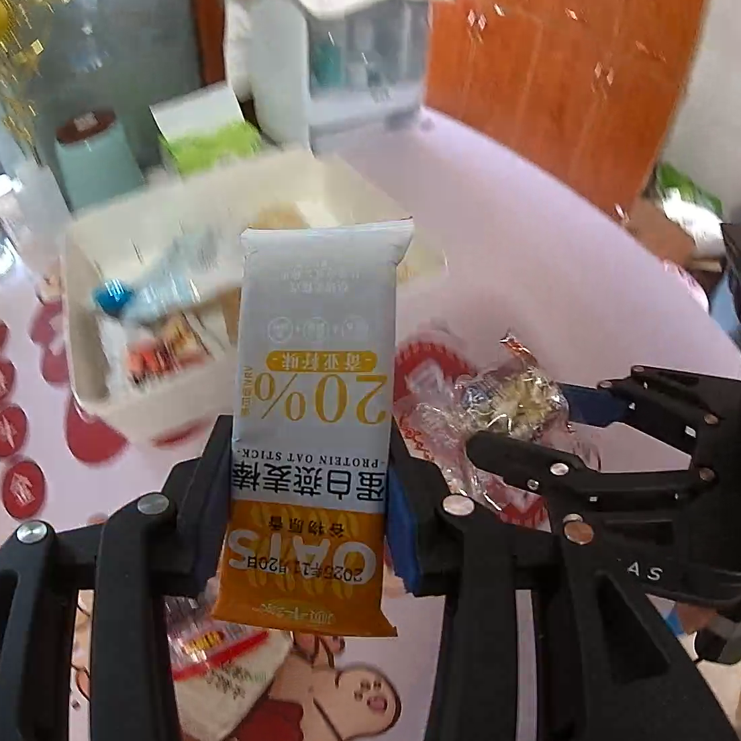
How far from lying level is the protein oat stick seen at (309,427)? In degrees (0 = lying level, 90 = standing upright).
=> 24 deg
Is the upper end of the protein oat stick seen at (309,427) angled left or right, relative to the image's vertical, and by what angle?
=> Right by 3 deg
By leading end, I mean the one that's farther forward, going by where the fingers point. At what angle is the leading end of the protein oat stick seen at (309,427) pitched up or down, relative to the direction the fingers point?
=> Up by 61 deg
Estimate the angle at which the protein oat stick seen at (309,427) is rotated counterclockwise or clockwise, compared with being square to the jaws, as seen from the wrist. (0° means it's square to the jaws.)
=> Clockwise by 3 deg
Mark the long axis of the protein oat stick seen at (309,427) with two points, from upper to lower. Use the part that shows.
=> (318,216) and (297,635)
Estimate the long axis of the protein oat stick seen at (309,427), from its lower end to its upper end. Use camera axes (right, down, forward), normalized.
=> (0.02, -0.99, 0.13)
